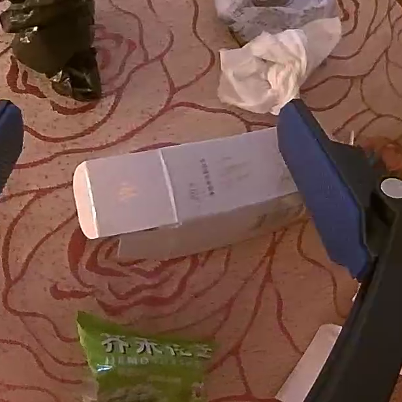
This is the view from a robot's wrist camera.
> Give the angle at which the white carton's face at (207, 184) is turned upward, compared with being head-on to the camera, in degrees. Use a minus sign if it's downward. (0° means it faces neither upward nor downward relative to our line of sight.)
14
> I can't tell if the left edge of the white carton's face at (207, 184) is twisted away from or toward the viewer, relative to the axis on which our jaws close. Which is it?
Toward.
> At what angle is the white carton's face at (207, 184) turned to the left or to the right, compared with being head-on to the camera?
20° right.
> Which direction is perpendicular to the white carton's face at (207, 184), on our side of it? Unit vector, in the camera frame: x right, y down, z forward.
[0.32, -0.18, -0.93]
